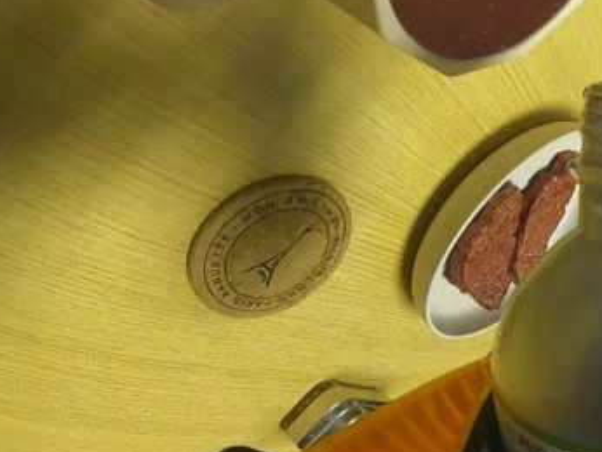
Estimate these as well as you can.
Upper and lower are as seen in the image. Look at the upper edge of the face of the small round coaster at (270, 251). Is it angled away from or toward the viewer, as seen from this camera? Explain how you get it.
Normal (right, down, forward): [0.52, 0.54, -0.66]
Result: Toward.
